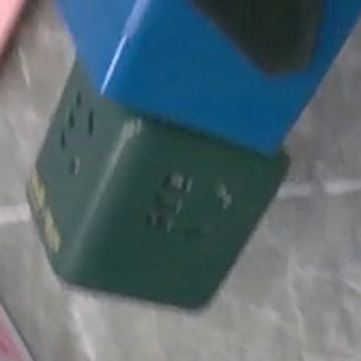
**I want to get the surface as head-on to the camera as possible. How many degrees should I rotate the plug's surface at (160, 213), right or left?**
Turn it left by 20°

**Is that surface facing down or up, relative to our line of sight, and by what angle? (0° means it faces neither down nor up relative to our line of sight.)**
Down by 34°

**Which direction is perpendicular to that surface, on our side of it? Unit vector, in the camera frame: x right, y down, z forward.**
x=0.30, y=0.52, z=-0.80

